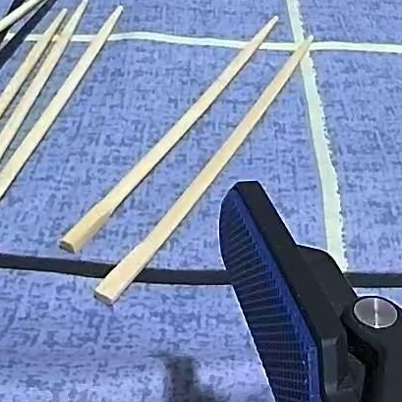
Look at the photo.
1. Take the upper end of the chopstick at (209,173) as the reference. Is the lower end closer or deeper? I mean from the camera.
closer
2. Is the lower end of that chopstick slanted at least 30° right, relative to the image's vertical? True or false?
false
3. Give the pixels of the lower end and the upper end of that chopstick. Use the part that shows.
(101,300) and (310,38)
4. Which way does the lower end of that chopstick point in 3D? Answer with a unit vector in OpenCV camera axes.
(-0.48, 0.61, -0.63)
